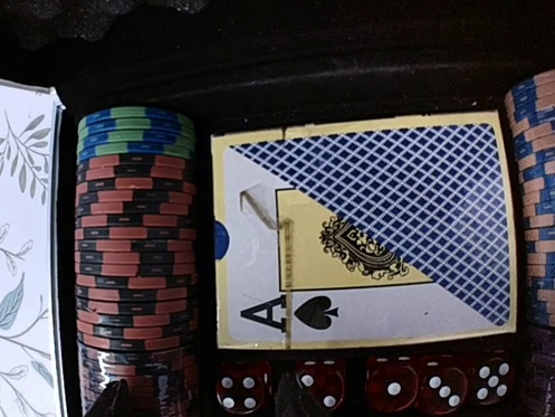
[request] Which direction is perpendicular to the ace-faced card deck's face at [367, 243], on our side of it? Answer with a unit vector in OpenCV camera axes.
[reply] (-0.14, -0.10, -0.98)
